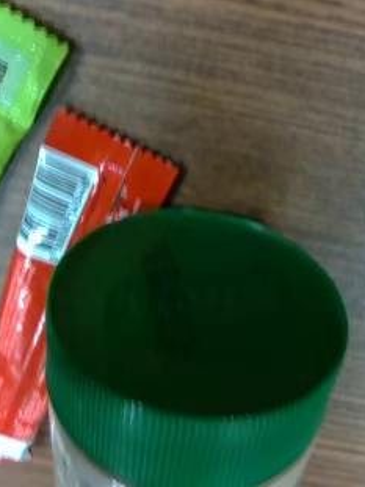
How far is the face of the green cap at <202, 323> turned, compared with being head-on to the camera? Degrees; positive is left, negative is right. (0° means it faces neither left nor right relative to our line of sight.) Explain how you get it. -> Normal (right, down, forward): [0.07, -0.78, -0.62]
Result: -7
